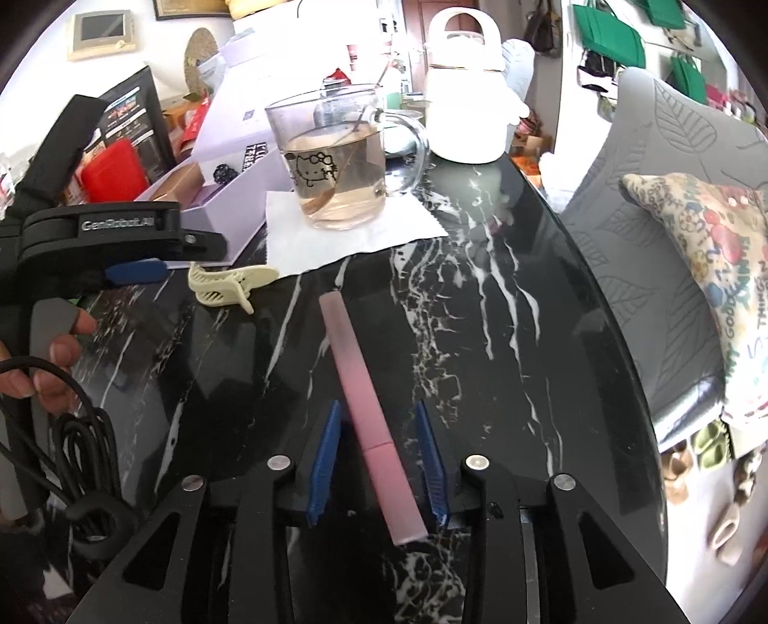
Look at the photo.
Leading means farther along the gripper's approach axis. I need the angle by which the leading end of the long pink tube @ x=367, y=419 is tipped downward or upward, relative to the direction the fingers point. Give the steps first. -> Ends: upper x=327, y=292; lower x=412, y=542
Axis, lower to upper (right, down, forward): x=-0.32, y=-0.69, z=0.65
Fingers: x=-0.02, y=-0.21, z=0.98
Result: up by 35°
